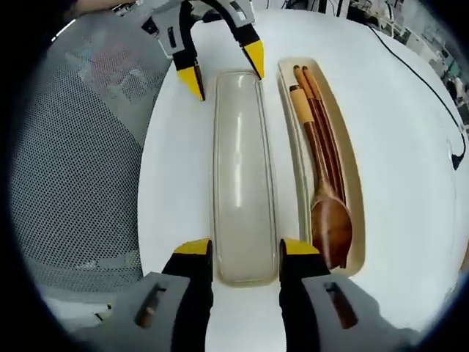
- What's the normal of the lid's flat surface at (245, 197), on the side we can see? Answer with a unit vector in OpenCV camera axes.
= [-0.12, -0.24, -0.96]
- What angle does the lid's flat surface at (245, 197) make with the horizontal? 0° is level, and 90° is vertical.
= 6°
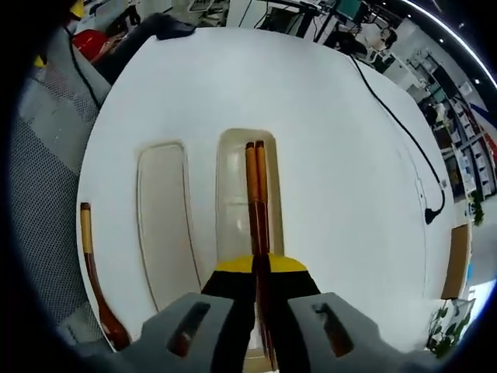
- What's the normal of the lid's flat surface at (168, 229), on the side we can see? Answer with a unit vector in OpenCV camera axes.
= [0.15, -0.29, -0.94]
